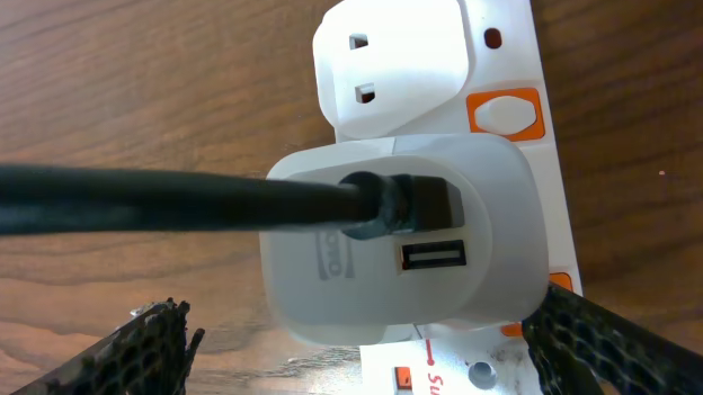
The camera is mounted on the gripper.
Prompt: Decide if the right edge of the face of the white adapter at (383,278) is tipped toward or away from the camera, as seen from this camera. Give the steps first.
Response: Normal (right, down, forward): x=-0.31, y=-0.04, z=-0.95
Result: Toward

